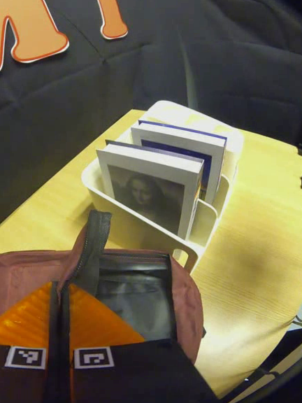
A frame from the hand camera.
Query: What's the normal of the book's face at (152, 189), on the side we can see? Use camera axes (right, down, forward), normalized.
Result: (-0.46, 0.65, -0.60)
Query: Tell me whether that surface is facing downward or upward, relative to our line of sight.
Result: downward
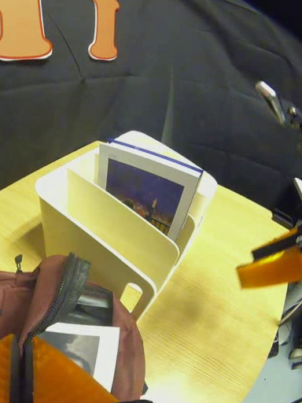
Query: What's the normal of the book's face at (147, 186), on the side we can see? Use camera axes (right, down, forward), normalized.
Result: (-0.43, 0.43, -0.80)
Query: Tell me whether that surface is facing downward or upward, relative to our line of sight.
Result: downward
